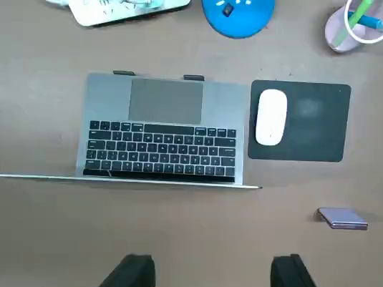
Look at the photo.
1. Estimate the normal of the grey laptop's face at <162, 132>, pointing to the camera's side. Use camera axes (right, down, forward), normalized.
x=-0.07, y=-0.20, z=-0.98
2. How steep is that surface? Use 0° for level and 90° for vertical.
18 deg
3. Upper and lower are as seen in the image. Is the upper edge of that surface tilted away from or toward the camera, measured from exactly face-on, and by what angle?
14 deg away from the camera
